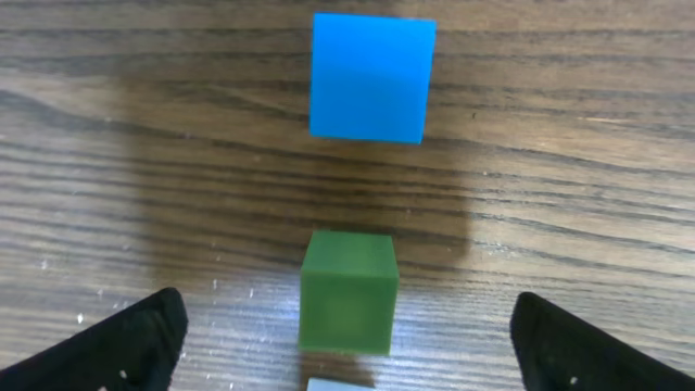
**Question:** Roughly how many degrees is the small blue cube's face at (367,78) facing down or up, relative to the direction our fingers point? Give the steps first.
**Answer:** Normal (right, down, forward): x=-0.08, y=0.28, z=-0.96
Fingers: x=0.01, y=-0.47, z=0.88
Result: Up by 12°.

